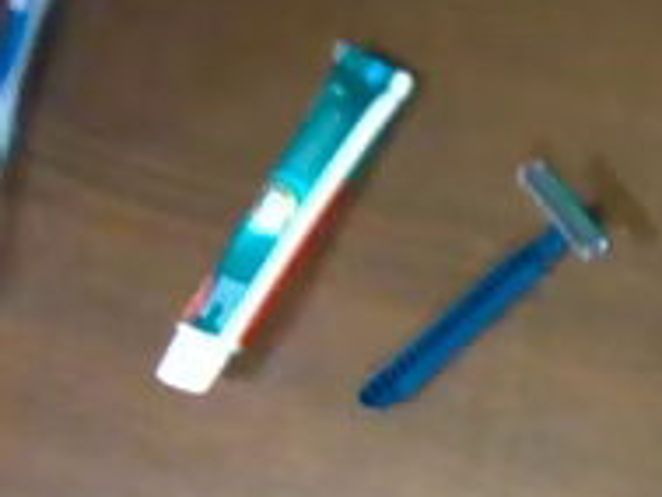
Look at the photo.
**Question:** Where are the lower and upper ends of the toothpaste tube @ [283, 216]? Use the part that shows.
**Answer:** [174, 385] and [384, 59]

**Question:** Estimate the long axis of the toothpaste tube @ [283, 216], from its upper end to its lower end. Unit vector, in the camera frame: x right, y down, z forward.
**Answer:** (-0.47, 0.88, 0.06)

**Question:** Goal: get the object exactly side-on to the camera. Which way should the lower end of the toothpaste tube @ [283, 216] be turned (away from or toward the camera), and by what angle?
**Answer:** Turn it toward the camera by 3 deg

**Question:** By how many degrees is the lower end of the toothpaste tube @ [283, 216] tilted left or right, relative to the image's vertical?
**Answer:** Left by 33 deg

